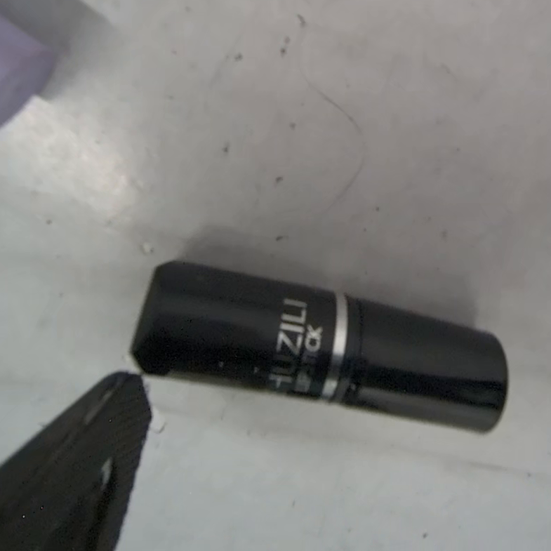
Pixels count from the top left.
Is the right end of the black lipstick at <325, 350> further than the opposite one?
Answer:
Yes
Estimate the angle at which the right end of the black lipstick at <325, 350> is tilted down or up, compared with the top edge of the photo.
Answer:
12 degrees down
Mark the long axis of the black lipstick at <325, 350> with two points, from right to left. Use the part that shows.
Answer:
<506, 390> and <141, 310>
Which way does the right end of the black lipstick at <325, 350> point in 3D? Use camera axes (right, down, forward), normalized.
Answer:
x=0.96, y=0.25, z=0.12
